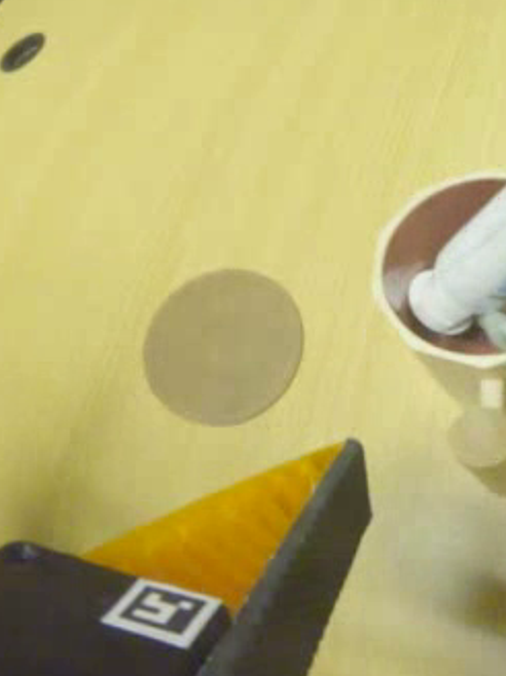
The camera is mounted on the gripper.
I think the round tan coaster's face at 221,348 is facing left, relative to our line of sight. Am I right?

yep

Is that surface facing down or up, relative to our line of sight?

up

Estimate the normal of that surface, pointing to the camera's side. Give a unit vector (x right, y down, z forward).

x=-0.44, y=-0.37, z=-0.82

